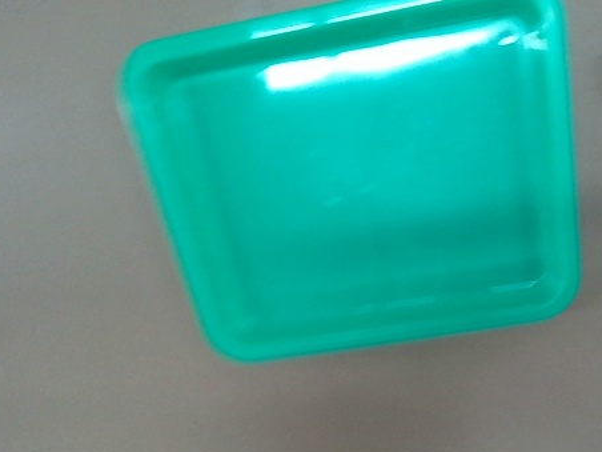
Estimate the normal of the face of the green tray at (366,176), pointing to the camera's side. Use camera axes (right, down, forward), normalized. [-0.23, 0.20, -0.95]
